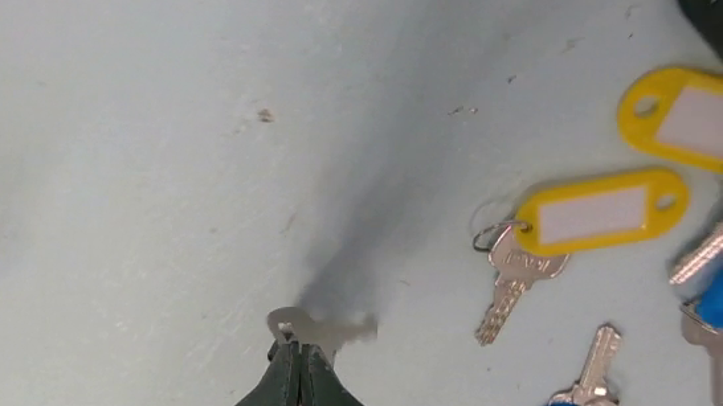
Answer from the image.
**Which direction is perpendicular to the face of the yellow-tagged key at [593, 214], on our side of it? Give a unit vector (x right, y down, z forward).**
(-0.04, 0.36, -0.93)

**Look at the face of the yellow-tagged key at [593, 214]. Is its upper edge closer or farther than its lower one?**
closer

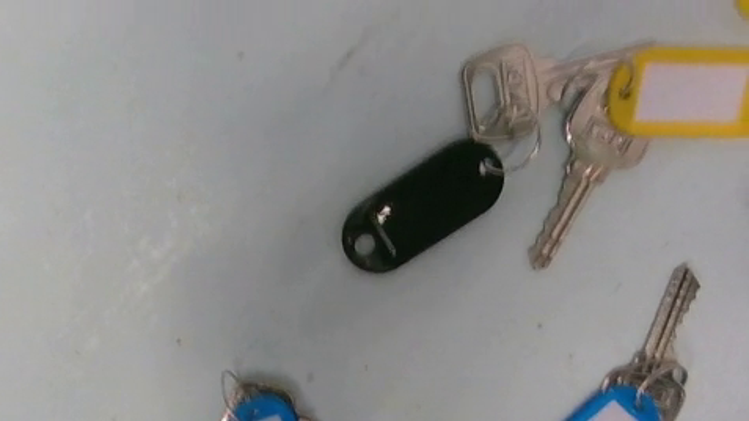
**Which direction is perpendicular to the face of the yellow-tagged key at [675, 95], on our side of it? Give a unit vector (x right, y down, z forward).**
(0.22, 0.02, -0.98)

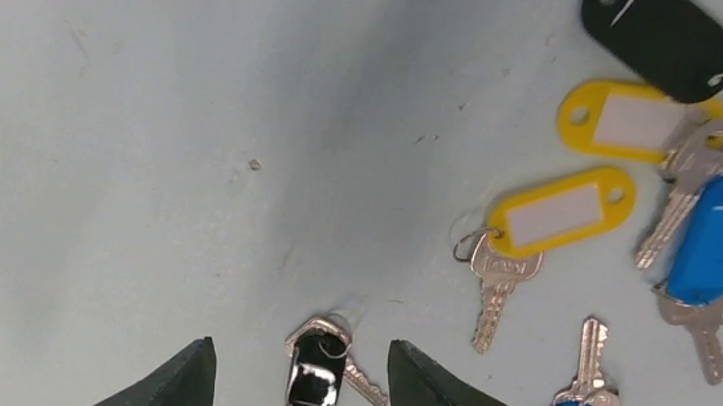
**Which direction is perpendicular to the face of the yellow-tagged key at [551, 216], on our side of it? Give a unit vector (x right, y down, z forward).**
(0.01, 0.25, -0.97)

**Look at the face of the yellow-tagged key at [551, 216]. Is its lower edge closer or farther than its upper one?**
farther

